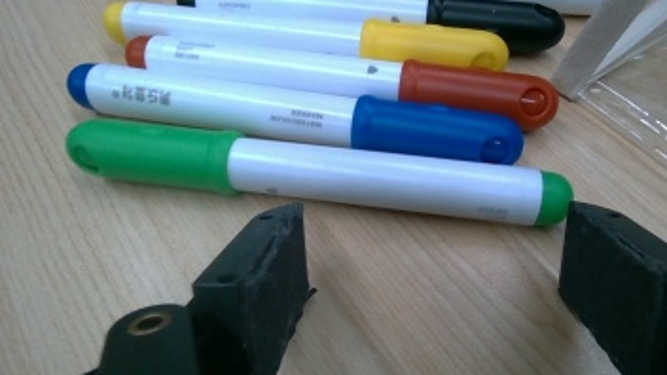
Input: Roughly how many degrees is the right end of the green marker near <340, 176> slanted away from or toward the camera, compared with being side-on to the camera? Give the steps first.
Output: Ends: right <570, 204>; left <66, 142>
Axis, left to right (right, down, forward): x=0.97, y=0.12, z=-0.20
Result: 15 degrees toward
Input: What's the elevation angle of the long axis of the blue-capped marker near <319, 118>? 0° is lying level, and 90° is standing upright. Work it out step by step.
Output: Ends: right <522, 144>; left <67, 85>
Axis, left to right (right, down, forward): x=0.96, y=0.14, z=-0.26
Up: x=-0.12, y=-0.52, z=-0.84
Result: 2 degrees
